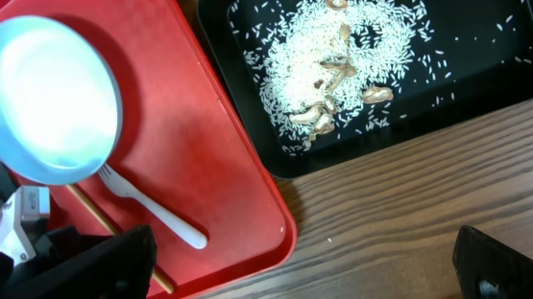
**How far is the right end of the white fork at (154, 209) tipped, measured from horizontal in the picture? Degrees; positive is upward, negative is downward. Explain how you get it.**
Ends: right (206, 245); left (99, 170)
Result: -35

